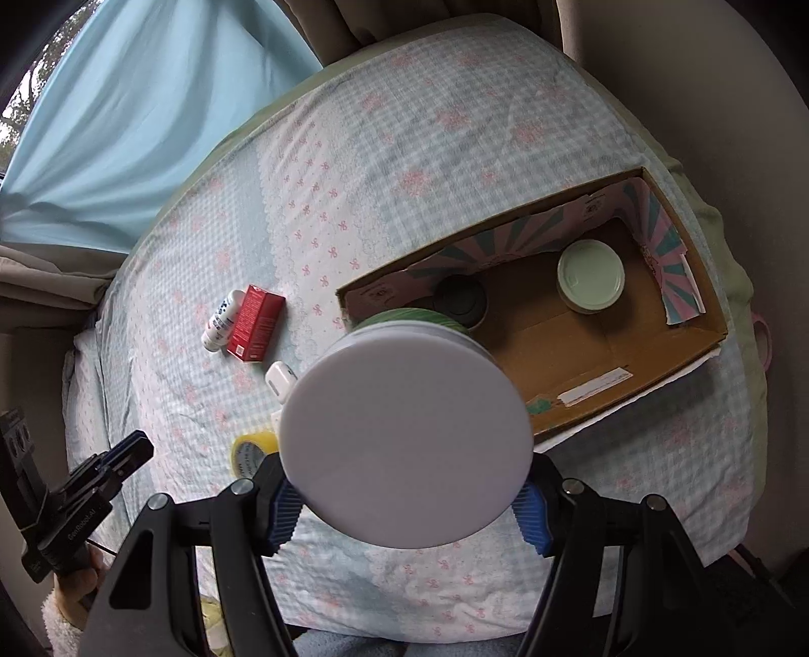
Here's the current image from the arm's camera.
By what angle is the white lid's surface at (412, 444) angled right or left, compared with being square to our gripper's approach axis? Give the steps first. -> Normal (right, down, forward): x=-0.04, y=0.16, z=-0.99
Fingers: x=0.00, y=-0.20, z=0.98
Result: left by 2 degrees
